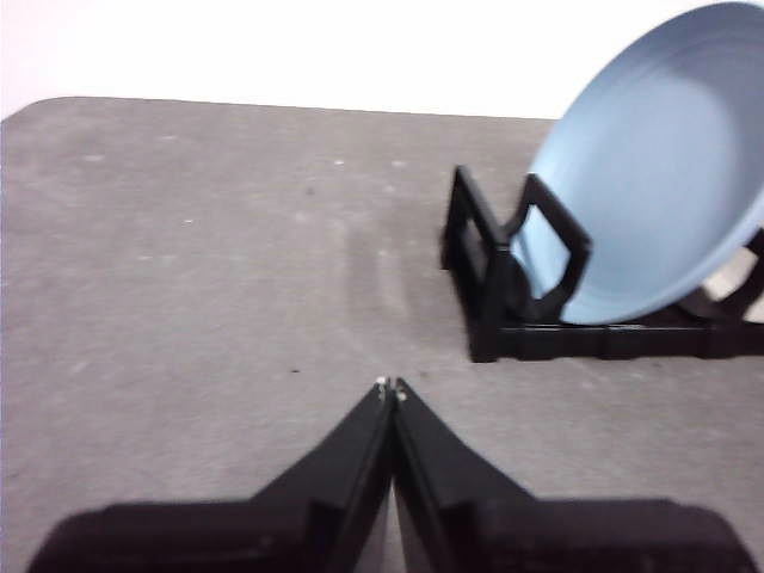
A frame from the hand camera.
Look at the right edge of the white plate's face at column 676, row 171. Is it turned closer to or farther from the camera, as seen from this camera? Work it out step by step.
Normal (right, down, forward): (-0.88, -0.33, -0.34)
Result: closer

